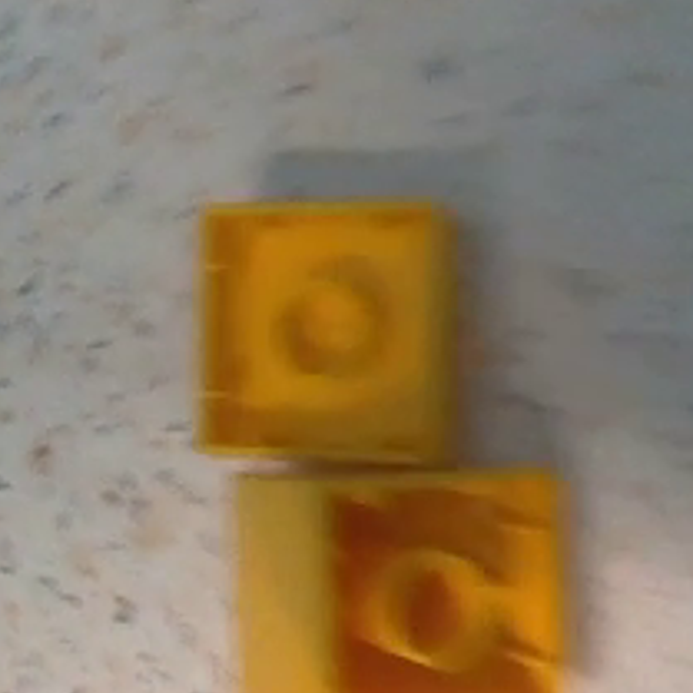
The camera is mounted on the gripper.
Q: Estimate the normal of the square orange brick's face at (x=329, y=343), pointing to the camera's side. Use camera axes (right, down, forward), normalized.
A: [-0.41, -0.10, -0.90]
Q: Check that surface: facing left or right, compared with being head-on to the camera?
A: Left.
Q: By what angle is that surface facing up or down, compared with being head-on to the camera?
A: Up by 7 degrees.
